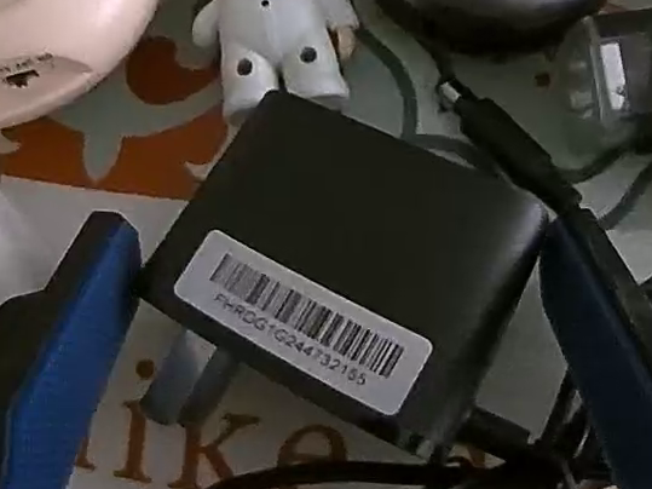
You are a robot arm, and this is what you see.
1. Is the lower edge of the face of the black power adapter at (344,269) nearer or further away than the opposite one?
Nearer.
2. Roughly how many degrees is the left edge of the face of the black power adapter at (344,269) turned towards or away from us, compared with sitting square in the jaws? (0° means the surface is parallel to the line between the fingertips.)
7 degrees away from us.
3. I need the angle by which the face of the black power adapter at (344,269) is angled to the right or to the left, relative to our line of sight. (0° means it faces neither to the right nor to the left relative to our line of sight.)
6 degrees to the left.
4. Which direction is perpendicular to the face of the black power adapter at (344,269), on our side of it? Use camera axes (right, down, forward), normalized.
[-0.13, -0.30, -0.95]
